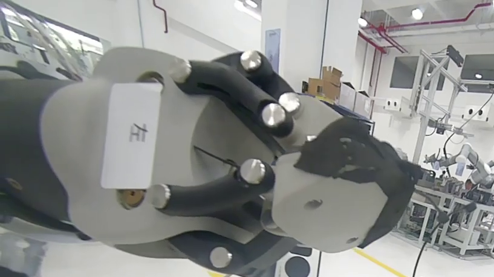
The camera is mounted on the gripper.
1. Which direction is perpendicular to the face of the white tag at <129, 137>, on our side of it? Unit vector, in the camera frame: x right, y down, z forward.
x=-0.53, y=-0.46, z=-0.71
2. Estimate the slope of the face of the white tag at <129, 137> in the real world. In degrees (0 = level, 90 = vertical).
66°
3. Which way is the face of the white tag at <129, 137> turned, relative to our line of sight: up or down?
up
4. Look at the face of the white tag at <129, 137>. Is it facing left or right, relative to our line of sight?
left
